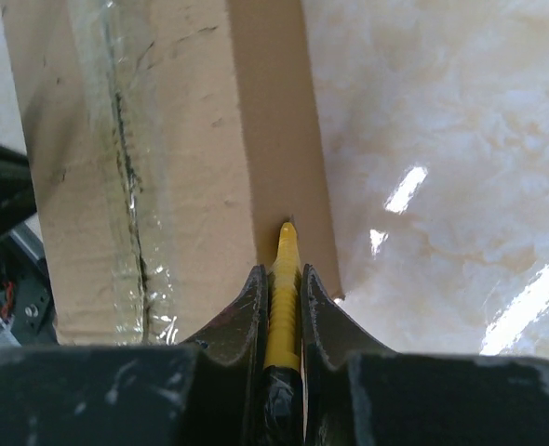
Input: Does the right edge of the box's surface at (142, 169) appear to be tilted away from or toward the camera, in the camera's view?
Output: toward the camera
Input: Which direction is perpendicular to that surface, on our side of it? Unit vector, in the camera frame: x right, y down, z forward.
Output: (-0.45, 0.10, -0.89)
